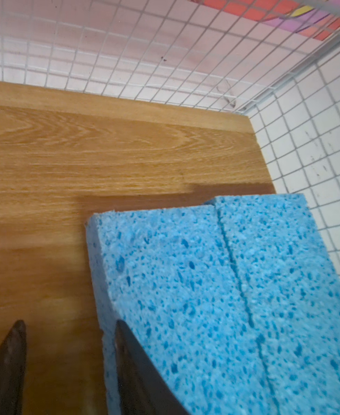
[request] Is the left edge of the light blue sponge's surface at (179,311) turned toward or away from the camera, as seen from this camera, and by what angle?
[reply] Toward by 39 degrees
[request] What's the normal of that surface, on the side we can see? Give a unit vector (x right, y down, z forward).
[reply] [0.60, -0.31, -0.74]
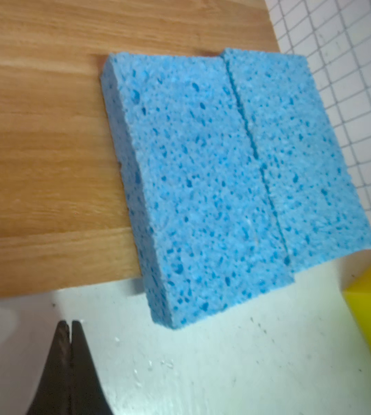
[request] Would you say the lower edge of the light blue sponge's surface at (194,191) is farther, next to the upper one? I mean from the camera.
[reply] No
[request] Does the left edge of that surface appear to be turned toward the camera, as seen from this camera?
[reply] Yes
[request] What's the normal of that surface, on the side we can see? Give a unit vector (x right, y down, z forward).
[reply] [0.67, -0.20, -0.72]
